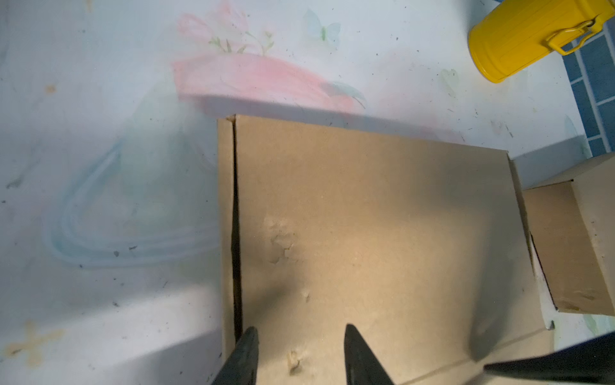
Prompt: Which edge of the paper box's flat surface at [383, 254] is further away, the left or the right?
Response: right

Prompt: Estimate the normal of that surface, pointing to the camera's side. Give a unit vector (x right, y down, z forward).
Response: (0.38, -0.21, -0.90)

